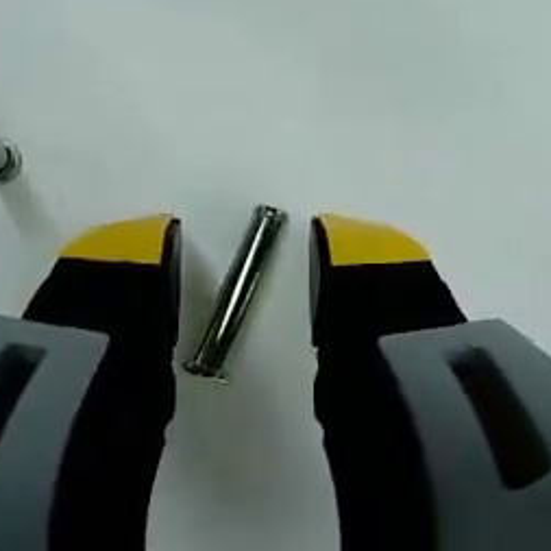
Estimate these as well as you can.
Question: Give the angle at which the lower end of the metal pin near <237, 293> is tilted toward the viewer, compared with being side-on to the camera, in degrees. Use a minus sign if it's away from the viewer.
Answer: 4

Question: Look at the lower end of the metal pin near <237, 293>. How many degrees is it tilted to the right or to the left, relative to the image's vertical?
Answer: To the left by 23°.

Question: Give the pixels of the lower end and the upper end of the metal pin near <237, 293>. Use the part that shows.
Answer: <199, 377> and <272, 208>

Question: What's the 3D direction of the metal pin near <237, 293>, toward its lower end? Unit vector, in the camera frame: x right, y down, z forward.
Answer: x=-0.34, y=0.93, z=-0.13

